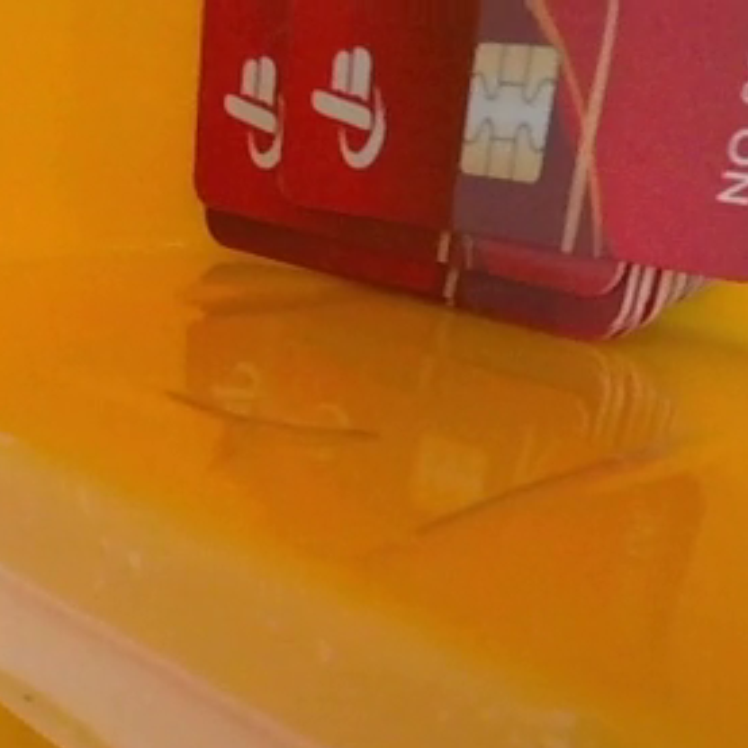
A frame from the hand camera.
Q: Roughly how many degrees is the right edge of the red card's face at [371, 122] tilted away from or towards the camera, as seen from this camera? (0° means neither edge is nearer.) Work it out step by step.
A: Normal (right, down, forward): x=-0.58, y=0.11, z=-0.81
Result: Towards the camera by 36°
